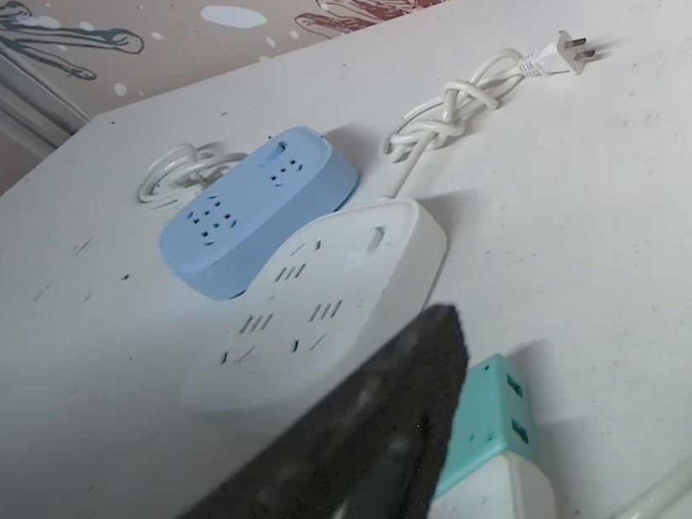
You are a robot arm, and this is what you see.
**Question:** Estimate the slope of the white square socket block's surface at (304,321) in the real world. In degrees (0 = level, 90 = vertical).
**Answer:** 0 deg

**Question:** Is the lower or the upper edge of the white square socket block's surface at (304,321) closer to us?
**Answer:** Lower

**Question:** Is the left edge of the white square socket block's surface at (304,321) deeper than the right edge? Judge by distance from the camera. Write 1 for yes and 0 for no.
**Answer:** 1

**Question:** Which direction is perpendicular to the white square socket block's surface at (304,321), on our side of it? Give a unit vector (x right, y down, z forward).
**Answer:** x=-0.63, y=-0.58, z=-0.51

